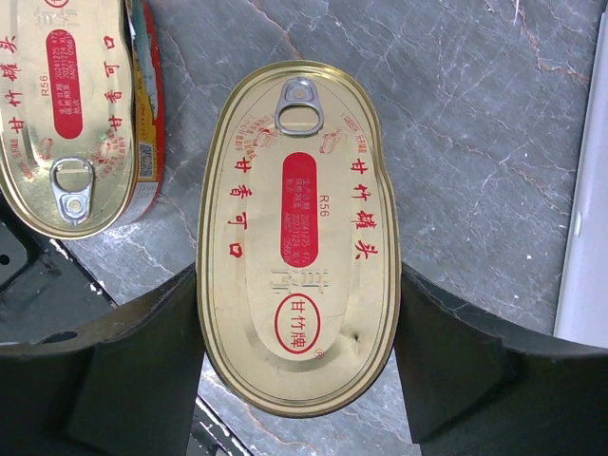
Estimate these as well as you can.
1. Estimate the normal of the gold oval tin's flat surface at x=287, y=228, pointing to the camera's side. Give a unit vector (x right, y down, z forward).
[0.03, -0.23, -0.97]
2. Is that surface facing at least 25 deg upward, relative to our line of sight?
No.
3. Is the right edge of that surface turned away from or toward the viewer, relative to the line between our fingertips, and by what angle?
1 deg away.
